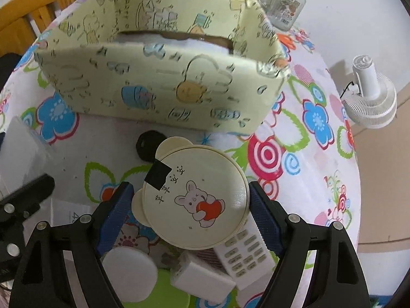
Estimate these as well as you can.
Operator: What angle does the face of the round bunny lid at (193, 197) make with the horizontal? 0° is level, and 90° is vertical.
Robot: 13°.
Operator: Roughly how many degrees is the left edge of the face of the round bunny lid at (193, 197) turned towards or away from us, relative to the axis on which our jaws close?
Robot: Away from us by 4°.
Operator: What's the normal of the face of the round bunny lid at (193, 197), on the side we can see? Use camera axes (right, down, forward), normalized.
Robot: [0.02, -0.14, -0.99]
